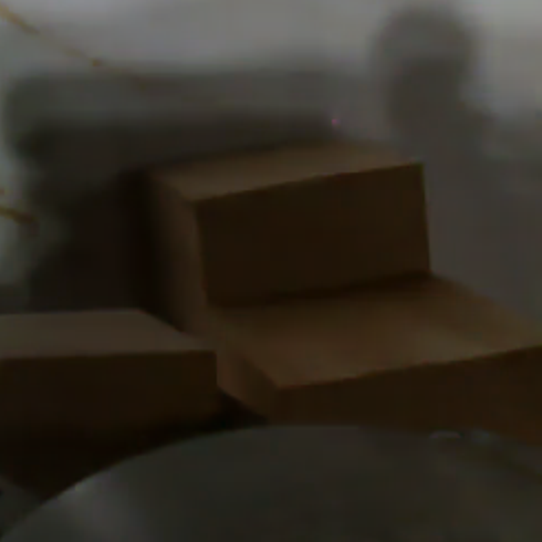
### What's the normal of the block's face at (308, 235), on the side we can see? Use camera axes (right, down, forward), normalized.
[0.33, 0.21, -0.92]

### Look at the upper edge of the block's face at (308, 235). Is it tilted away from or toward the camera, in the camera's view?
Toward.

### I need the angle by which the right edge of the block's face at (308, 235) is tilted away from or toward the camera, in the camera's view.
Away by 21 deg.

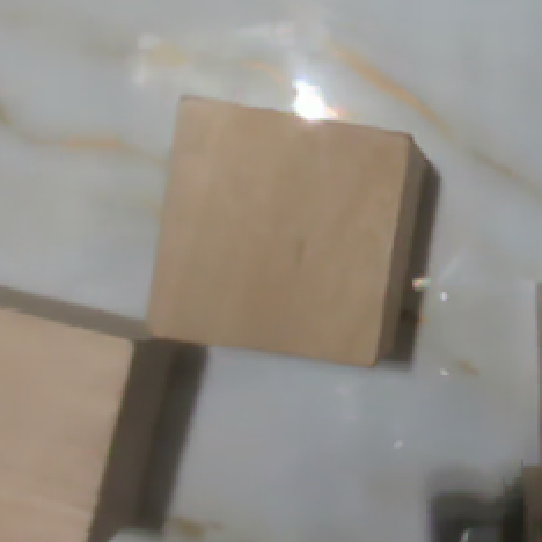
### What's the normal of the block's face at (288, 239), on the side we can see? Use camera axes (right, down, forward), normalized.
[-0.16, 0.05, -0.99]

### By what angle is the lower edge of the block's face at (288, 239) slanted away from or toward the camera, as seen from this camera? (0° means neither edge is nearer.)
Away by 1 deg.

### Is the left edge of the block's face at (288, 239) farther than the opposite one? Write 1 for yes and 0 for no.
1

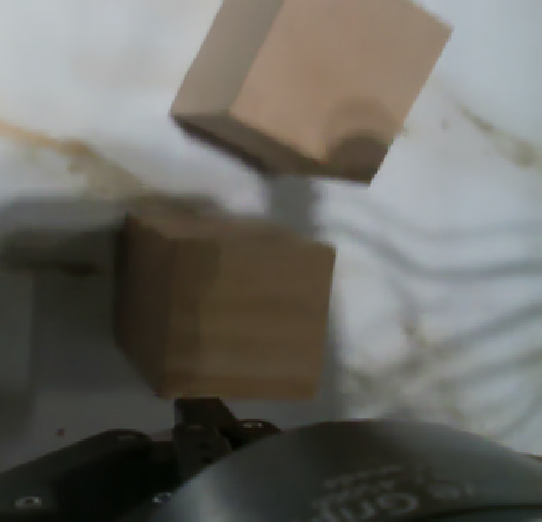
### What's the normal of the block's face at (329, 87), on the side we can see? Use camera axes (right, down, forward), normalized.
[0.44, 0.25, -0.86]

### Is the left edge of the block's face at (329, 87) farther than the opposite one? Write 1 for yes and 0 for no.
0

